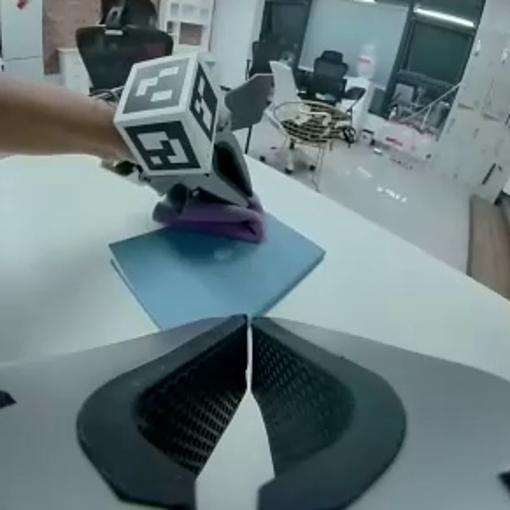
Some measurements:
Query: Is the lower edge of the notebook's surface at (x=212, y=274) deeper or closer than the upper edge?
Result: closer
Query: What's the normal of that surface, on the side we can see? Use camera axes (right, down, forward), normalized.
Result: (0.19, -0.68, -0.71)
